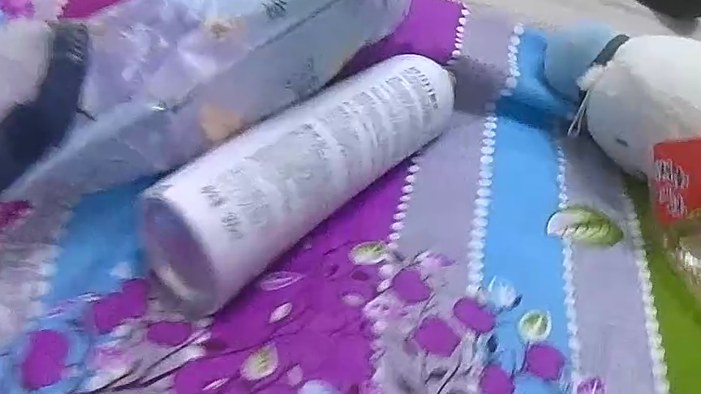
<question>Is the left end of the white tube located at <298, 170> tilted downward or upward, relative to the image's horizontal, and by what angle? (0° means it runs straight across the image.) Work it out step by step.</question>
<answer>Ends: left <156, 279>; right <451, 76>
Result: 35 degrees down</answer>
